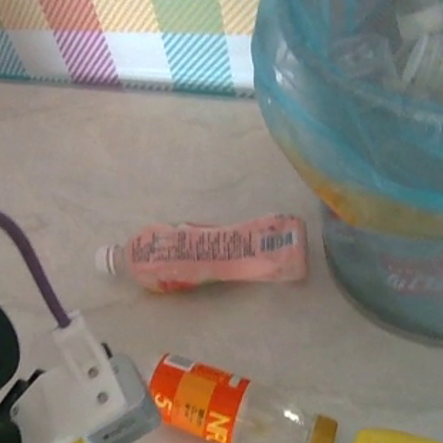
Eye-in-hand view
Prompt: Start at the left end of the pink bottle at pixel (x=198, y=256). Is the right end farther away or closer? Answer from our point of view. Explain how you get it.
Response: Ends: right (x=307, y=252); left (x=95, y=261)
Axis, left to right (right, down, forward): [0.99, -0.06, -0.14]
Result: closer

